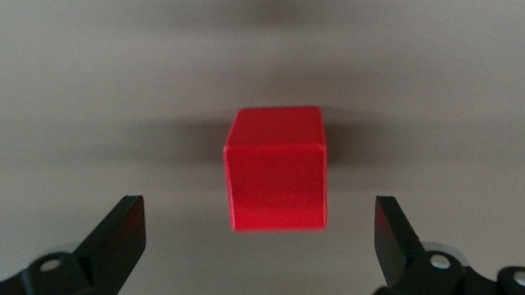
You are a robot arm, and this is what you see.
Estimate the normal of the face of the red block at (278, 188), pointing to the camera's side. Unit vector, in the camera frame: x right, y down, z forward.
x=-0.07, y=0.46, z=-0.88
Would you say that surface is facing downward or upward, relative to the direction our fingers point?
down
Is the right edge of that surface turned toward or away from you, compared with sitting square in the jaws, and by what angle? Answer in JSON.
{"direction": "toward", "degrees": 1}
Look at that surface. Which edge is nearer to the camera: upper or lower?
upper
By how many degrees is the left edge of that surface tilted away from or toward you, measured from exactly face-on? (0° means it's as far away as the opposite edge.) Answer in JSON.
{"direction": "away", "degrees": 2}
